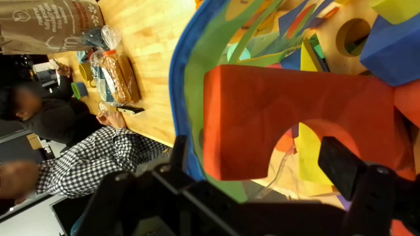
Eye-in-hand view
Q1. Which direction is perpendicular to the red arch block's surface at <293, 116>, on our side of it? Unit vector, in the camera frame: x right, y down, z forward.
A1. (0.32, 0.04, -0.95)

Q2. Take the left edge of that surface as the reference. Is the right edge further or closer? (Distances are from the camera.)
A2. further

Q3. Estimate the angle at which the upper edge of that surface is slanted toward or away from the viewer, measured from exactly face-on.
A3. 2 degrees toward the viewer

